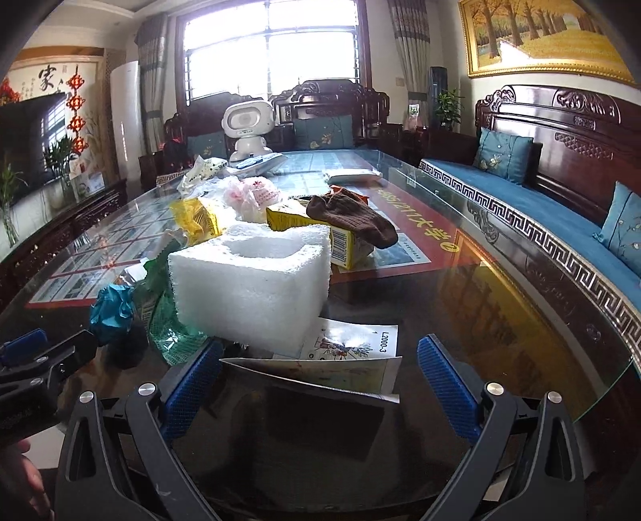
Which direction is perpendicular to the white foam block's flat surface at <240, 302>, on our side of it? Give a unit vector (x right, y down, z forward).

x=-0.19, y=0.21, z=-0.96

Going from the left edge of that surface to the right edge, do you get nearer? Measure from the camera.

yes

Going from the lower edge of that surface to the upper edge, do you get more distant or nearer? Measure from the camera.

nearer

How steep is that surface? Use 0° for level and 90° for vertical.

71 degrees

